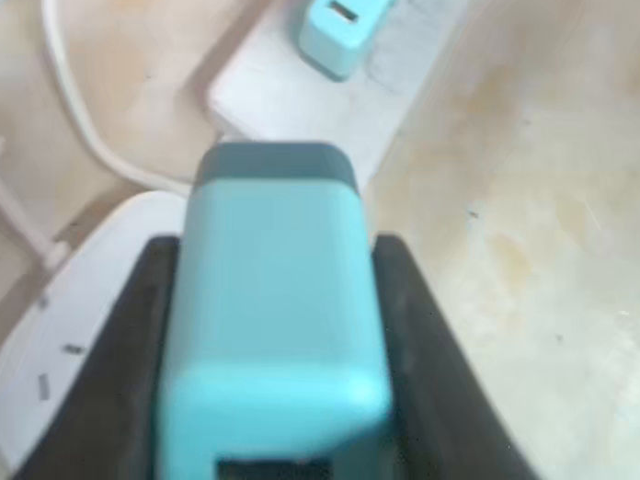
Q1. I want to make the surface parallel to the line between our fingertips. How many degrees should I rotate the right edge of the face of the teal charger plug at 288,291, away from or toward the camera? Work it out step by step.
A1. Normal (right, down, forward): x=0.05, y=-0.73, z=-0.68
Line between the fingertips: x=1.00, y=-0.02, z=0.07
Result: turn it toward the camera by 1°

